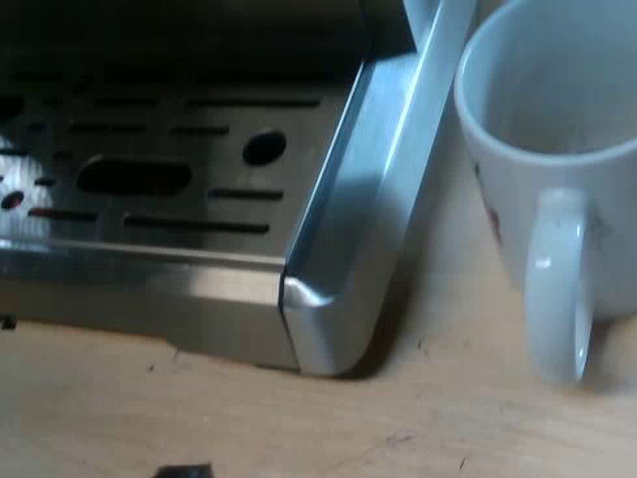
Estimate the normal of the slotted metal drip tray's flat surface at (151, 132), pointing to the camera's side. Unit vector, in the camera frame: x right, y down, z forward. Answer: [-0.34, -0.59, -0.74]
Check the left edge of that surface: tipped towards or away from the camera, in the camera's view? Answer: Away.
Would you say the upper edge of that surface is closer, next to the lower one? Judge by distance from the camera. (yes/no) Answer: No.
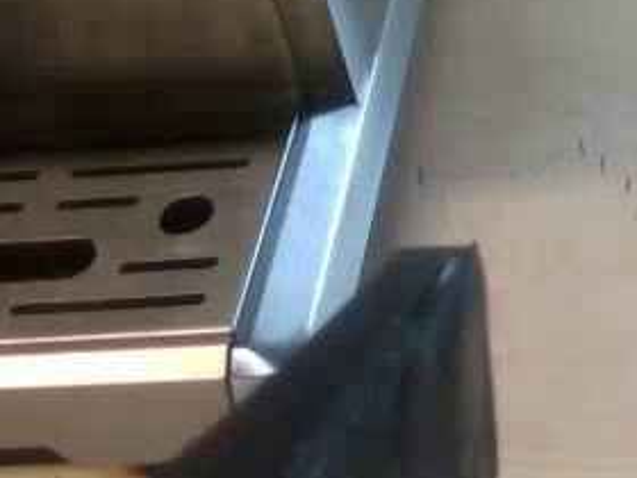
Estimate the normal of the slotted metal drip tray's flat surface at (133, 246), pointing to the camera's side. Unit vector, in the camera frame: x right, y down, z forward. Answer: [-0.24, -0.66, -0.71]
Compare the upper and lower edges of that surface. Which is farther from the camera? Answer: Upper.
